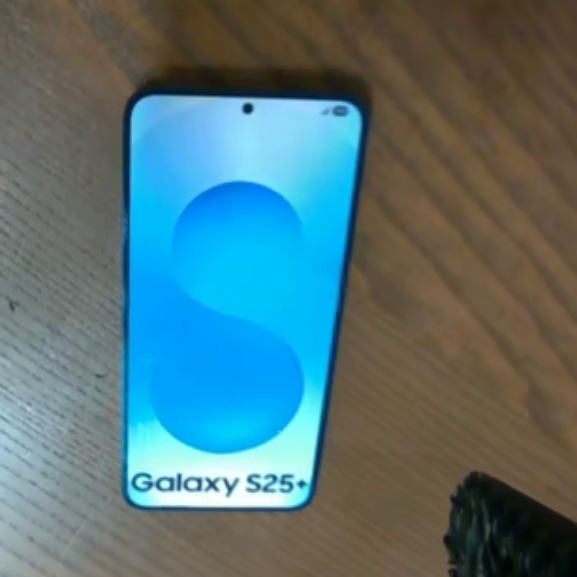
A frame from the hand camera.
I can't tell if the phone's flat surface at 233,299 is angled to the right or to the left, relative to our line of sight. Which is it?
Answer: Right
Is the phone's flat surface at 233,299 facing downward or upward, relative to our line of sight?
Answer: Down
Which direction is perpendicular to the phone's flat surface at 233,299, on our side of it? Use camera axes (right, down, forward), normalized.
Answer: [0.22, 0.35, -0.91]
